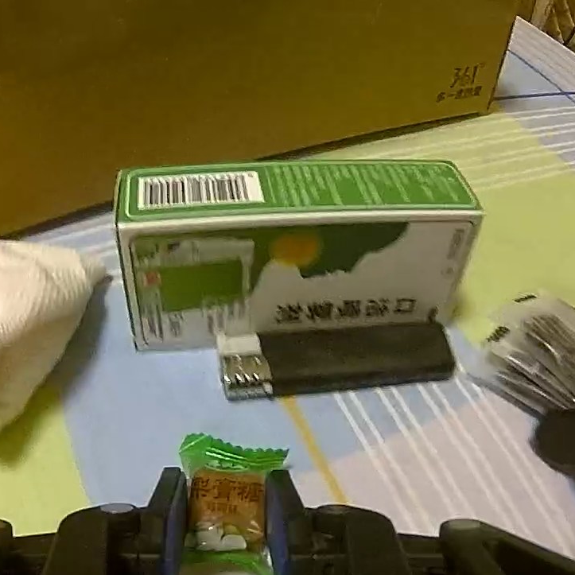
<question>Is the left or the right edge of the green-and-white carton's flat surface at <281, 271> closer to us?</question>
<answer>left</answer>
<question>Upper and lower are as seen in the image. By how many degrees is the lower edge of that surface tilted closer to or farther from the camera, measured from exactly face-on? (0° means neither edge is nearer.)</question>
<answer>farther by 41 degrees</answer>
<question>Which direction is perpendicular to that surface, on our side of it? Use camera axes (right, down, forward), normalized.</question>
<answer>[0.17, 0.67, -0.72]</answer>
